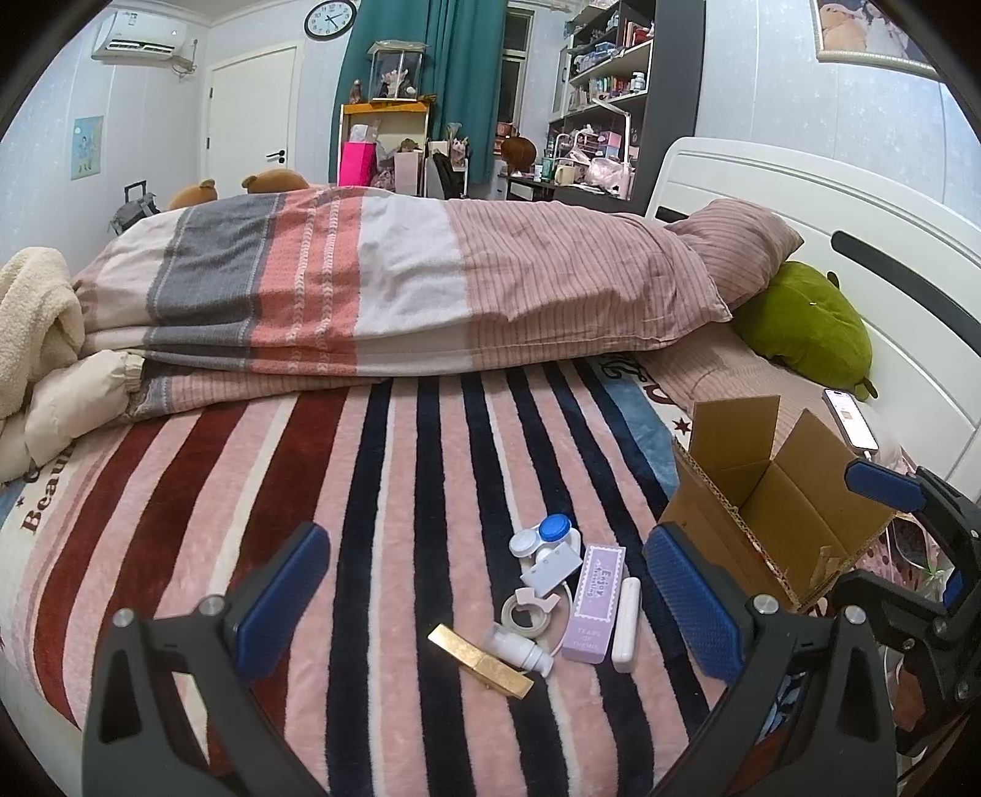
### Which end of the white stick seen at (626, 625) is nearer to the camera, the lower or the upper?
lower

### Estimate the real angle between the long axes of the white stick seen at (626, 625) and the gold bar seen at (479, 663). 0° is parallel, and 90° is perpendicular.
72°

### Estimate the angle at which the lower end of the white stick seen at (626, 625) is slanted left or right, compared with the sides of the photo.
7° left

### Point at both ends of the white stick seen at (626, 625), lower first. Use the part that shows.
(620, 672) and (631, 577)

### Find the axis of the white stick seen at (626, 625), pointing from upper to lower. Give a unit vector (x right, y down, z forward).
[-0.30, 0.49, -0.82]

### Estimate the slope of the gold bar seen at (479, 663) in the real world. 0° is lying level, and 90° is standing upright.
1°

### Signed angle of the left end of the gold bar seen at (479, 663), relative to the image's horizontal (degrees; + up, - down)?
35

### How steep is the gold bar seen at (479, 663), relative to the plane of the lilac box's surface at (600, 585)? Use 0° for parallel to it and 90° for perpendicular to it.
12°

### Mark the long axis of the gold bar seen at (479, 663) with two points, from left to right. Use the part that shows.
(433, 629) and (526, 694)

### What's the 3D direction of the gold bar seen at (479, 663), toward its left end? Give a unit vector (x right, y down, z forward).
[-0.80, -0.42, 0.42]

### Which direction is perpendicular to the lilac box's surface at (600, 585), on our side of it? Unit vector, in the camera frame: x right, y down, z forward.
[-0.07, -0.85, -0.52]

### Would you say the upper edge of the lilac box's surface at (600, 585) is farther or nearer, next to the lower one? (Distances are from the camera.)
farther

